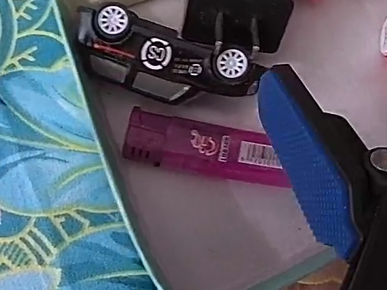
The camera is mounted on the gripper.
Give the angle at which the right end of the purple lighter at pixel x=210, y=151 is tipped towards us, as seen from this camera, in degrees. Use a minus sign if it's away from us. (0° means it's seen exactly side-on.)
-7

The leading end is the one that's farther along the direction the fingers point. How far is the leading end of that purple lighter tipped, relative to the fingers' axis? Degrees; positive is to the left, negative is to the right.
74

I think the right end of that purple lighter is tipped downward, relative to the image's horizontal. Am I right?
yes

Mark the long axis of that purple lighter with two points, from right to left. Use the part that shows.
x=295, y=168 and x=125, y=130

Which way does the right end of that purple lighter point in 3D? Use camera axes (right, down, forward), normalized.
[0.97, 0.25, 0.08]

